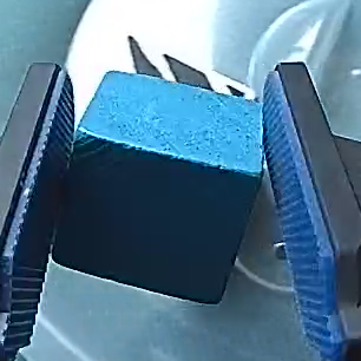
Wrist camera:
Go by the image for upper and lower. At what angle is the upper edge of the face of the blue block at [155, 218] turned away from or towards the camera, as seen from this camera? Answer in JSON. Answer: {"direction": "towards", "degrees": 38}
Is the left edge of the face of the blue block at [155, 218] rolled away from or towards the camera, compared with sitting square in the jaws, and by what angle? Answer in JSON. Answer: {"direction": "away", "degrees": 7}
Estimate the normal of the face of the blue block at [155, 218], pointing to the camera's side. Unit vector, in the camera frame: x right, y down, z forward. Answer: [-0.12, 0.57, -0.82]
